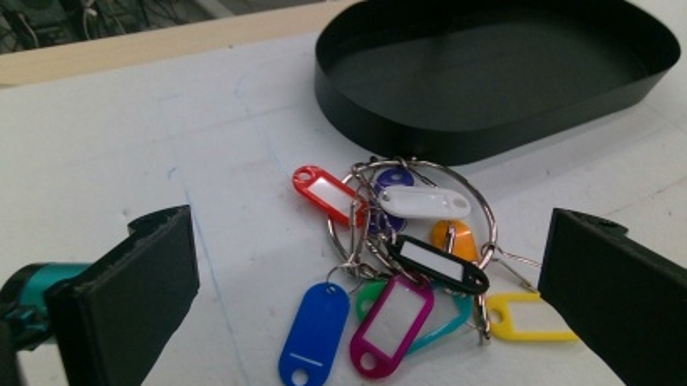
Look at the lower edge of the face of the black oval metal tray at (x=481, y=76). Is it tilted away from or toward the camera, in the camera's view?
Toward.
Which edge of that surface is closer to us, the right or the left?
Left.
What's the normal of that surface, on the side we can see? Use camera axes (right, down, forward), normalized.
[0.10, -0.60, -0.80]
